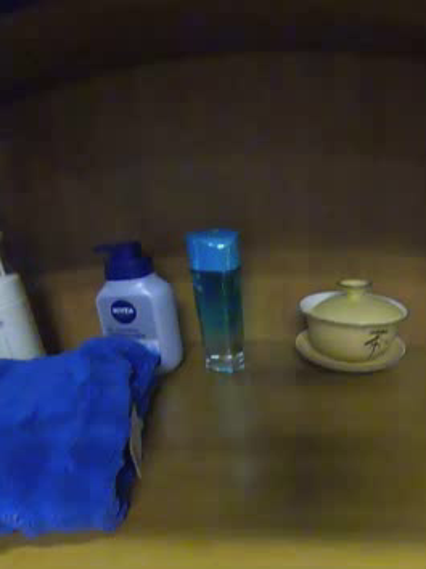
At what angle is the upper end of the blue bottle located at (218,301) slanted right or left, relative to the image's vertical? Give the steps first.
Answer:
Ends: upper (210,230); lower (228,374)
Result: left by 7°
